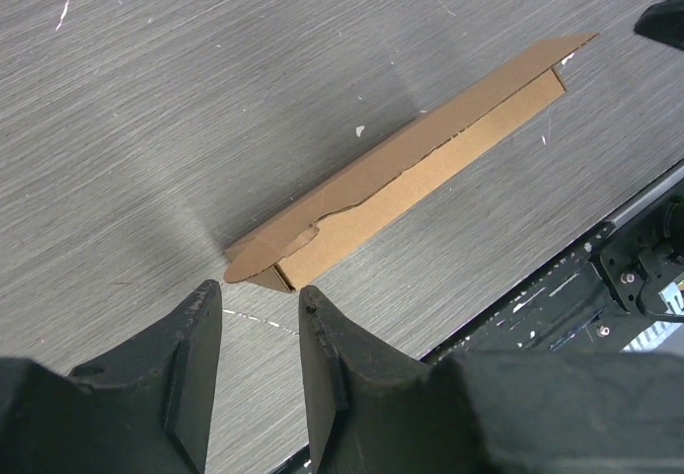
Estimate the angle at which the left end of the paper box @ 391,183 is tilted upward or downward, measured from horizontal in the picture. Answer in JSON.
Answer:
{"direction": "down", "degrees": 36}
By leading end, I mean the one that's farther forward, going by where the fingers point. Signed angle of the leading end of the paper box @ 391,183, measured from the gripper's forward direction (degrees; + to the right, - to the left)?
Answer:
56
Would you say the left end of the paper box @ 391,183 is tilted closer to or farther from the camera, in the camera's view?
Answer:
closer
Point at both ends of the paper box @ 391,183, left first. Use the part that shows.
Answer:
236,297 and 595,32
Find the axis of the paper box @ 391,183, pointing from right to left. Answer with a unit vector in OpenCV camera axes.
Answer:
[-0.76, 0.57, -0.30]
